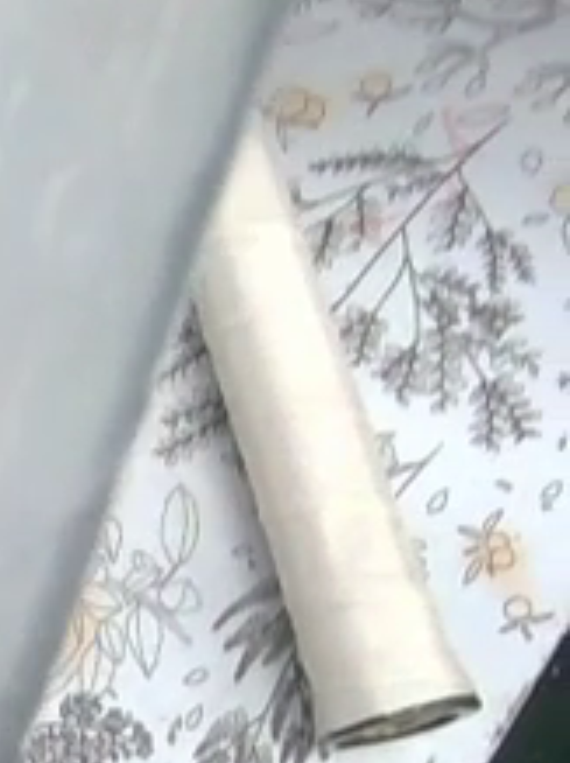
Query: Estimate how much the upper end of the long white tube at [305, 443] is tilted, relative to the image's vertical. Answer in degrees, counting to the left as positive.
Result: 16
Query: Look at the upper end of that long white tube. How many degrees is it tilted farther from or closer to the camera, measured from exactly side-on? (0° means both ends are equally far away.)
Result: Farther by 22 degrees.
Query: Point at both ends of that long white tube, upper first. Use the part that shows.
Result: [216, 144] and [392, 739]
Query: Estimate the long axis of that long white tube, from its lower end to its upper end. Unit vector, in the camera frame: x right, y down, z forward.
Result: x=-0.28, y=-0.87, z=0.40
